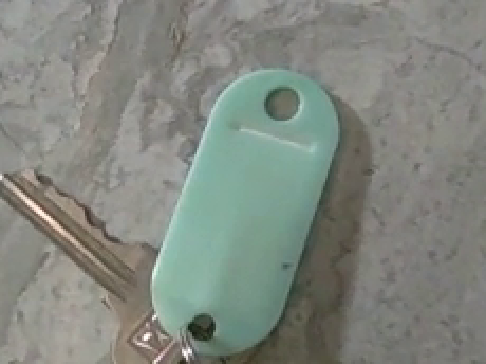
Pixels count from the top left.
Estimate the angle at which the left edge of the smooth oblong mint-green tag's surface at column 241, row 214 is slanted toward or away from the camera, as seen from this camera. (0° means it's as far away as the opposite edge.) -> 4° away
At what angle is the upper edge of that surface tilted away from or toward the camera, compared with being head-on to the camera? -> 14° away
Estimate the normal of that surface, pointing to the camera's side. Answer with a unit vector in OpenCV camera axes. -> [-0.06, -0.27, -0.96]
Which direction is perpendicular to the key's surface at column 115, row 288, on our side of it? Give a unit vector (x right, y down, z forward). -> [-0.16, -0.23, -0.96]
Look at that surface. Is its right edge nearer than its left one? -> yes
